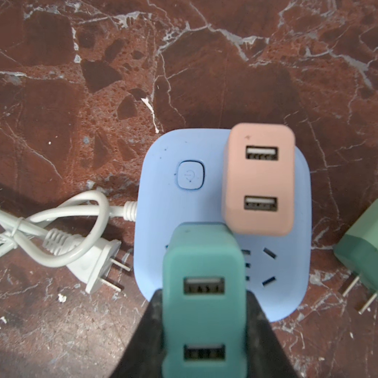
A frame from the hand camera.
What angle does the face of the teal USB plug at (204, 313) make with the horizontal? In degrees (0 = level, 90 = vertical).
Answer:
5°
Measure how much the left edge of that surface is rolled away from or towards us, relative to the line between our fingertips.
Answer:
1° towards us
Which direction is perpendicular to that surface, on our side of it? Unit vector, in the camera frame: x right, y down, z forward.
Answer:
x=-0.02, y=0.03, z=-1.00
